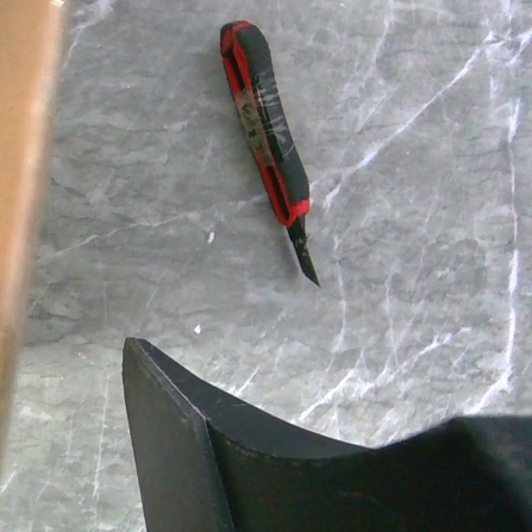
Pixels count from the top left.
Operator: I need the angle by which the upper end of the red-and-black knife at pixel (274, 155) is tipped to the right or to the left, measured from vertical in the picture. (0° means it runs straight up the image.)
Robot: To the left by 18 deg
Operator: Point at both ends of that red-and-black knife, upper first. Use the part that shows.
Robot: (231, 22) and (315, 285)
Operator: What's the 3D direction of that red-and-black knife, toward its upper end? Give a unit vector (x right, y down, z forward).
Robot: x=-0.29, y=-0.94, z=-0.20
